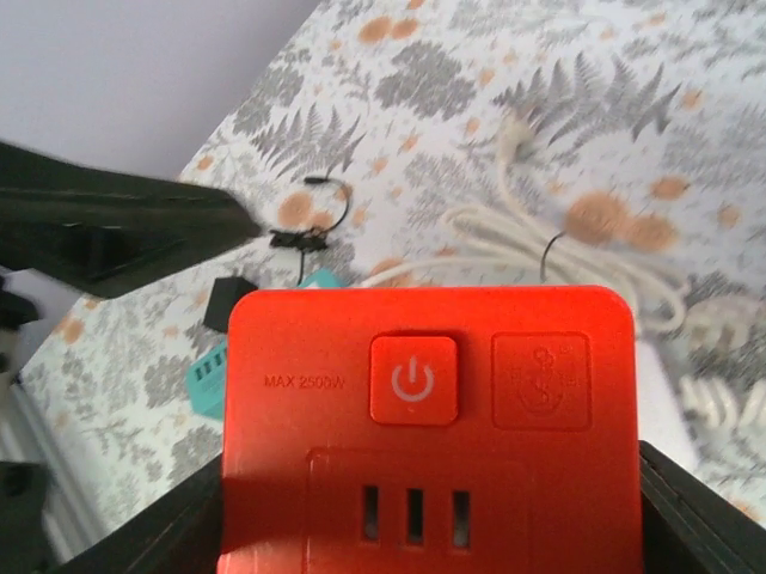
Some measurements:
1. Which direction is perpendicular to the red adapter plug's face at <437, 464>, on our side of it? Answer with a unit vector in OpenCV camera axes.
(-0.25, -0.13, -0.96)
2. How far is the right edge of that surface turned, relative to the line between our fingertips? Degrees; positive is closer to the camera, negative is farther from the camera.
8
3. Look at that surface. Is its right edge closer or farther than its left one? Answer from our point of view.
Closer.
